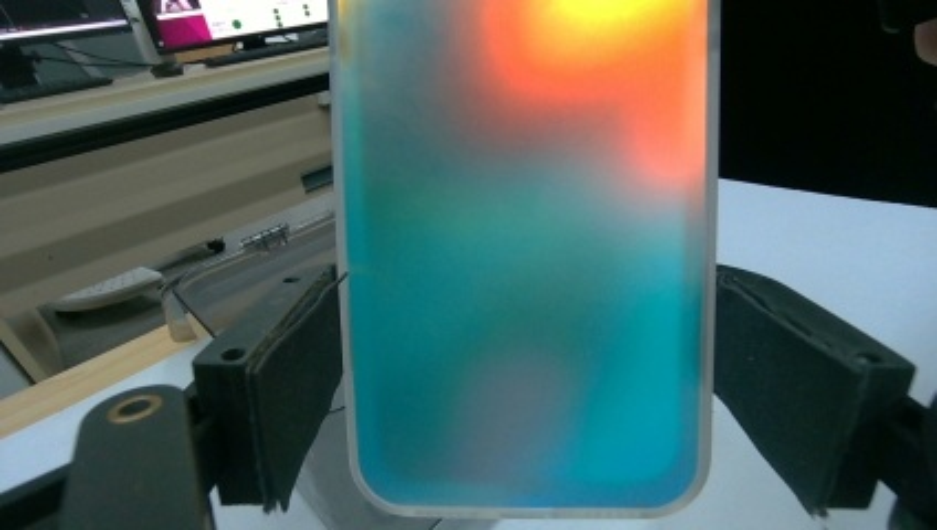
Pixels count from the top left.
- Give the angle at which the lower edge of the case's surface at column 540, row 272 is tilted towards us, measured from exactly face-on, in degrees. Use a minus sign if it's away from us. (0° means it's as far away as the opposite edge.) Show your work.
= Normal (right, down, forward): [-0.10, 0.12, -0.99]
Result: -8
